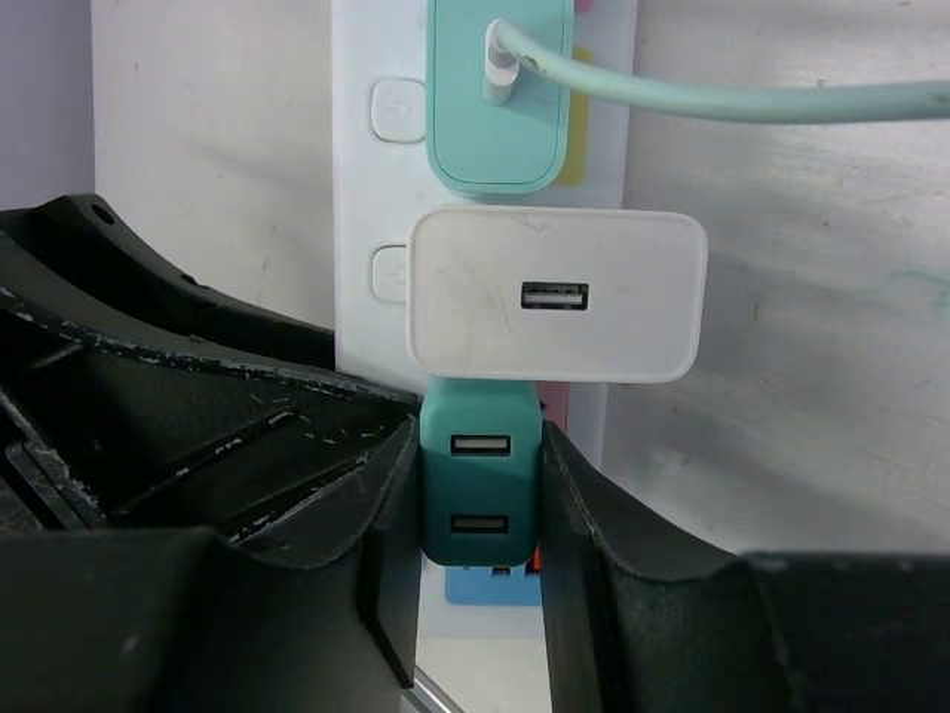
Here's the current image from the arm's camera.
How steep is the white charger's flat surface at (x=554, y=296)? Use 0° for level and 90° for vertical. 36°
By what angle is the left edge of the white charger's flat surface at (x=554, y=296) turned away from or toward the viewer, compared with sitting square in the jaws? 3° away
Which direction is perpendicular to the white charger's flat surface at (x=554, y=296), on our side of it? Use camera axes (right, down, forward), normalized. (-0.08, 0.21, -0.97)
